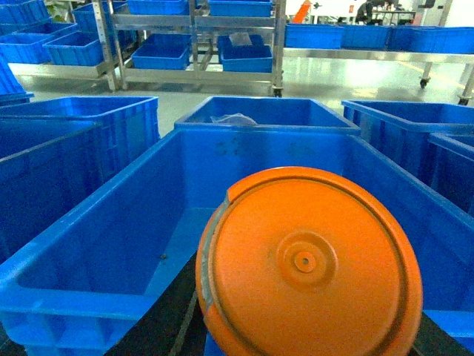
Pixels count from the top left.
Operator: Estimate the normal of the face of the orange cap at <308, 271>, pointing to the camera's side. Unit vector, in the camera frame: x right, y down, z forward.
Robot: [-0.06, -0.26, -0.96]
